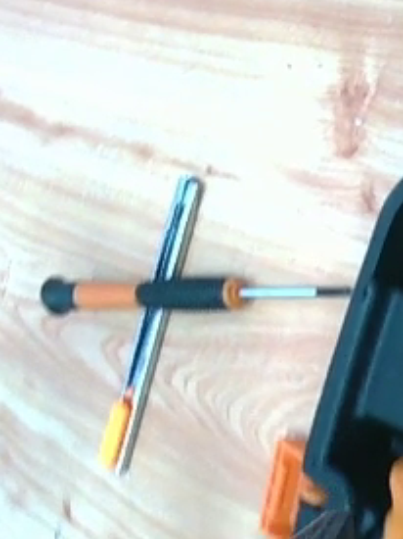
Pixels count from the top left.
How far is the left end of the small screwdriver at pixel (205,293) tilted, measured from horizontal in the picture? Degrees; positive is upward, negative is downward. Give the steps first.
Ends: left (41,297); right (351,291)
Result: -1
